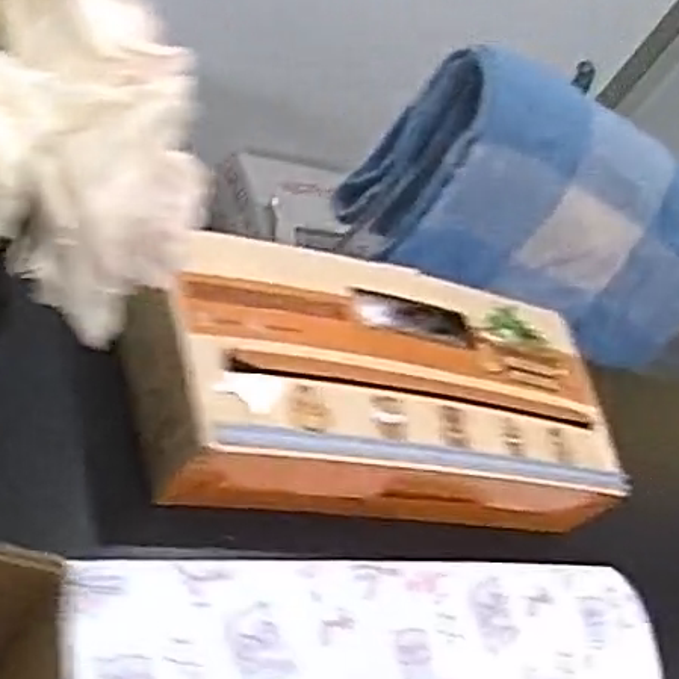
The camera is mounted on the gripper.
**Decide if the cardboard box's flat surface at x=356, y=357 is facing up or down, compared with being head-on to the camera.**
Up.

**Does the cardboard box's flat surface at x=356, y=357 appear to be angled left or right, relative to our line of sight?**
Right.

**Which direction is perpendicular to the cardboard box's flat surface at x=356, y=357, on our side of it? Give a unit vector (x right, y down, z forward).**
(0.53, -0.54, -0.65)

